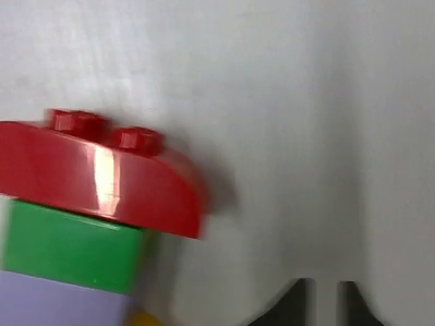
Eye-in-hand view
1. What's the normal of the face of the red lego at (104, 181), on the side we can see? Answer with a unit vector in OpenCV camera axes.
(-0.03, 0.09, -1.00)
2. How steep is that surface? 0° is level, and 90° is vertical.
2°
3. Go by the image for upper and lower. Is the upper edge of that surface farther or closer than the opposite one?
Closer
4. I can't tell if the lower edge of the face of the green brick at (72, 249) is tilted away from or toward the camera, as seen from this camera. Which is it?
Away
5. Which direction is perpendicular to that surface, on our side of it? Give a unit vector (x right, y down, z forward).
(-0.06, 0.09, -0.99)
